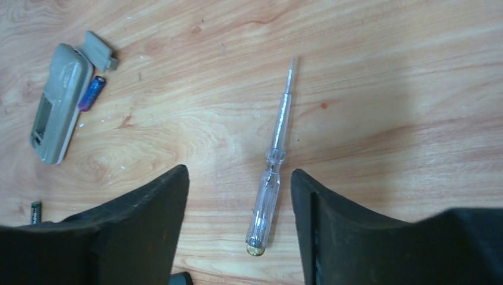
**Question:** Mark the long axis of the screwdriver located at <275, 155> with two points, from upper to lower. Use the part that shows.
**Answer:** <294, 58> and <254, 255>

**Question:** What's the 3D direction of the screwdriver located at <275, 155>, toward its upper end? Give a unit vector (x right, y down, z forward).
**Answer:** x=0.19, y=-0.98, z=-0.07

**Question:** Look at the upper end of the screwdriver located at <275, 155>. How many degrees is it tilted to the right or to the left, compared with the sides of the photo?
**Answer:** 11° right

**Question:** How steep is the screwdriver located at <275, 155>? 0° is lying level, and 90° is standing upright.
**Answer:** 5°

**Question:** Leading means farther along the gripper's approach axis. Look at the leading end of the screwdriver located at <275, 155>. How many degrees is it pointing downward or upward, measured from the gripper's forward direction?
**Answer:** 44° up

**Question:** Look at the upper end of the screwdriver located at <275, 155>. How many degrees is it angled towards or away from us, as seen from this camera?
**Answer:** 7° towards

